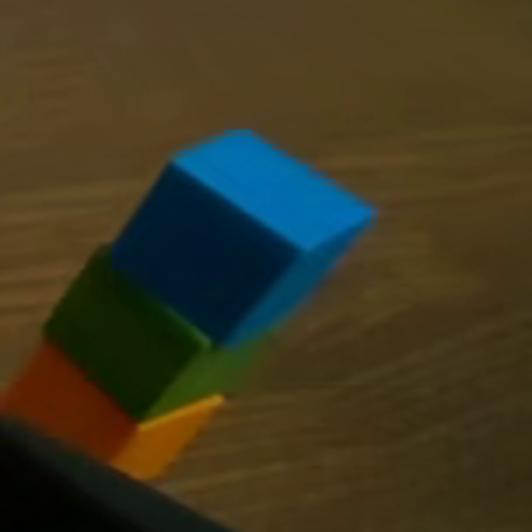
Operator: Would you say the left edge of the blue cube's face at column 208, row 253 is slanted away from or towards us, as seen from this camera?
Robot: away from us
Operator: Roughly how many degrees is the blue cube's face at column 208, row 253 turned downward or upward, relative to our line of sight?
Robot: downward by 17°
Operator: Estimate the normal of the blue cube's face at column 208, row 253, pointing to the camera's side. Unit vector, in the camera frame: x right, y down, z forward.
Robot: x=-0.51, y=0.26, z=-0.82
